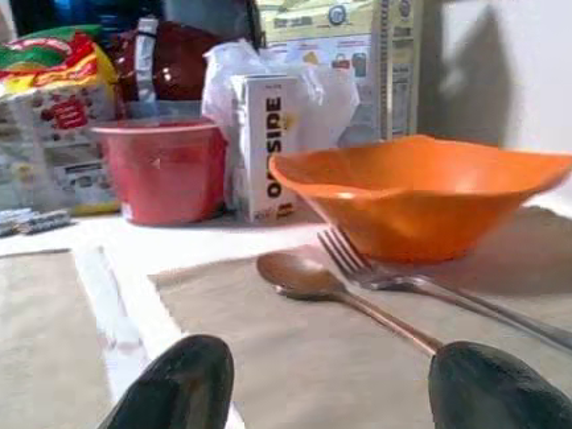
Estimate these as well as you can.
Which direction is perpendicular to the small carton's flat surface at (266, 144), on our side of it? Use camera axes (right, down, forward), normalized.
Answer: [0.43, 0.29, -0.86]
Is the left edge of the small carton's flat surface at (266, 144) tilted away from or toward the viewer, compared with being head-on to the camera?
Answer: Toward the viewer
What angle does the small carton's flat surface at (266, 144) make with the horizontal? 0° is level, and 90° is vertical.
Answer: 85 degrees
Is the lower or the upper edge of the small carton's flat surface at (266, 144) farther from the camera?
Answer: The lower edge
